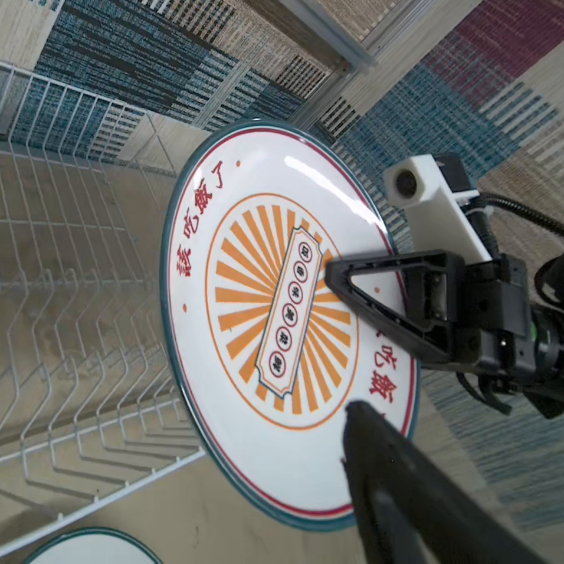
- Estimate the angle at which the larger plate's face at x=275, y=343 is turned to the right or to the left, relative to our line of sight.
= Right by 46 deg.
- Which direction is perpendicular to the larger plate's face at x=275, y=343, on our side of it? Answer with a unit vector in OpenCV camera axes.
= (0.73, -0.15, -0.67)
